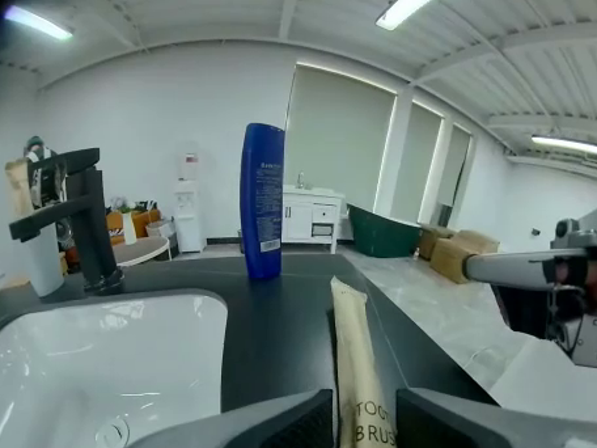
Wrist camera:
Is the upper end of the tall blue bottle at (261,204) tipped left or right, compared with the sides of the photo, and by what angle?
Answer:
0°
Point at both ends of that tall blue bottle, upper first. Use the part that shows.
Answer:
(264,124) and (265,278)
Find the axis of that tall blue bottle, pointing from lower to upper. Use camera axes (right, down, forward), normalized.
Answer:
x=0.02, y=-0.99, z=-0.16
